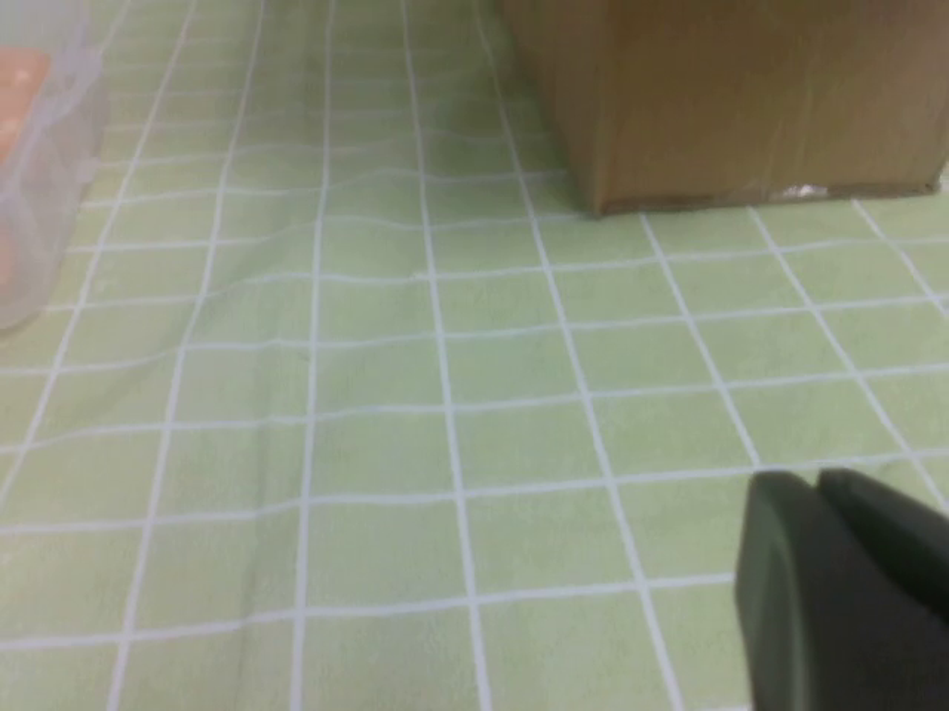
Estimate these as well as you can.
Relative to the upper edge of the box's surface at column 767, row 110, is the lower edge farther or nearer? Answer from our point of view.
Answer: farther
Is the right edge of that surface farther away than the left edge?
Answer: yes
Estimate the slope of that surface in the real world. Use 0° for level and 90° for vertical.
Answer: 87 degrees
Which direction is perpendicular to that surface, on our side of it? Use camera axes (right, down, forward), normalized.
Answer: x=0.09, y=0.69, z=-0.72
